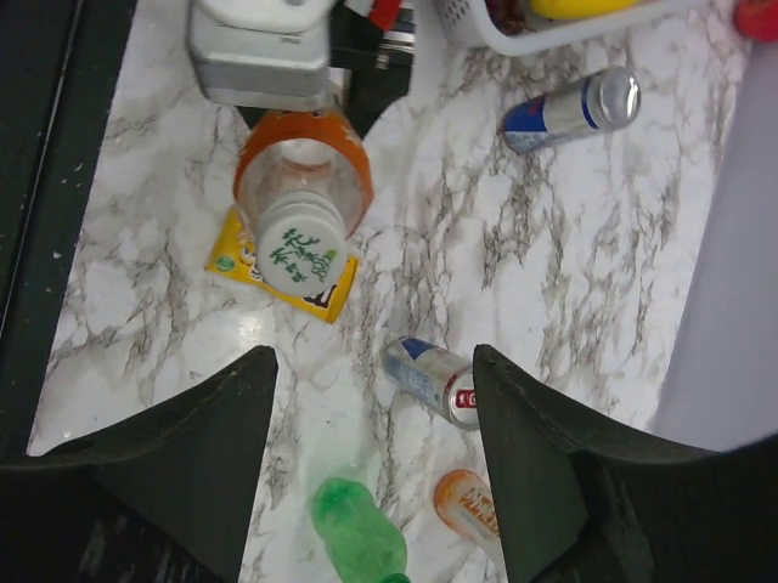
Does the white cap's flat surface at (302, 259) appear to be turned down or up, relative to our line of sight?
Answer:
down
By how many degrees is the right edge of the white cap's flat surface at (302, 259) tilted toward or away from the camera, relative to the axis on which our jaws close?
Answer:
away by 12°
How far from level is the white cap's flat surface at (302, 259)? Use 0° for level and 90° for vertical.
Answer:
25°
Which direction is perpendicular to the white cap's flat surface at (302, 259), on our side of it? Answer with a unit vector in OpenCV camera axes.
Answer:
[0.21, 0.49, -0.85]
